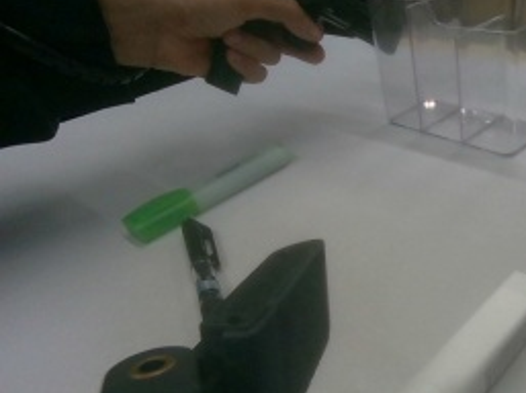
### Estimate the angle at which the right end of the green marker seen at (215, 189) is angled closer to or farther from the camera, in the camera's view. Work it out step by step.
Ends: right (292, 151); left (129, 231)
Axis, left to right (right, down, forward): (0.80, -0.47, 0.37)
Result: 18° farther

